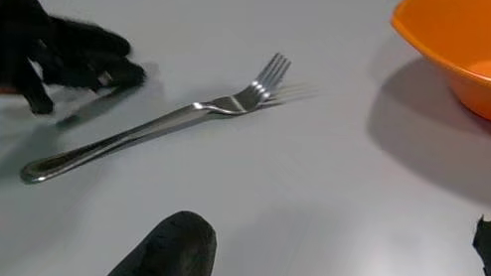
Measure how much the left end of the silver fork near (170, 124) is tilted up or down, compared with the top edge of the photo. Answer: down by 19°
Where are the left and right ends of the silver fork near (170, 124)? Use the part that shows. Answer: (20, 176) and (297, 80)
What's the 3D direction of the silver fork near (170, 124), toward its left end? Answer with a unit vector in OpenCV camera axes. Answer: [-0.91, 0.36, -0.22]
